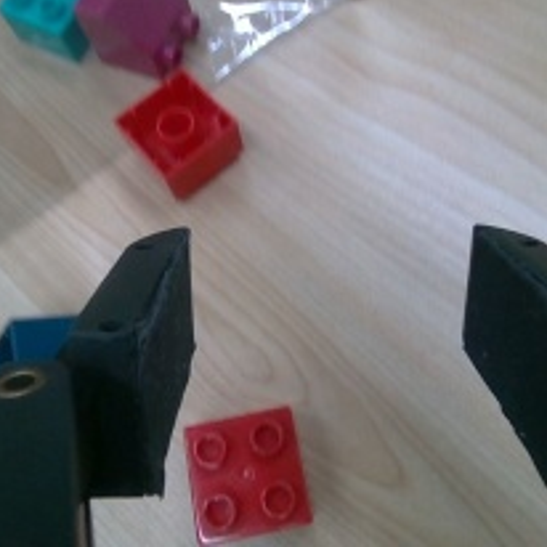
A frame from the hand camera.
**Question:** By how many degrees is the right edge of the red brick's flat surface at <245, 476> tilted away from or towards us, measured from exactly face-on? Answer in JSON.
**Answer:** {"direction": "towards", "degrees": 5}

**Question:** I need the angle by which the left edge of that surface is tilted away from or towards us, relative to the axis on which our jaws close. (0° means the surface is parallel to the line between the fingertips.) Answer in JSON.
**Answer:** {"direction": "away", "degrees": 3}

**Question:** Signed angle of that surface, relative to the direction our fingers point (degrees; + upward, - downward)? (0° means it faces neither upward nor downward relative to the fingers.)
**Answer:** 39

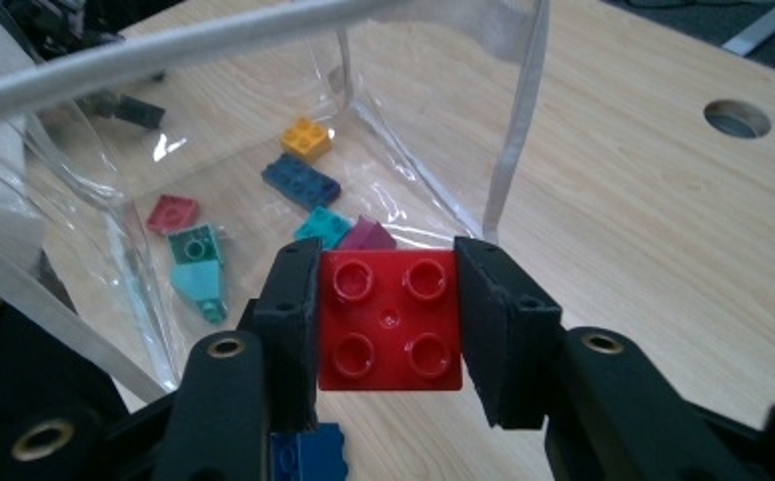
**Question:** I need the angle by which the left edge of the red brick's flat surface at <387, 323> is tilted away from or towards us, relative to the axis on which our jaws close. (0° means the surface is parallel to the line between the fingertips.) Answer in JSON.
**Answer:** {"direction": "away", "degrees": 2}

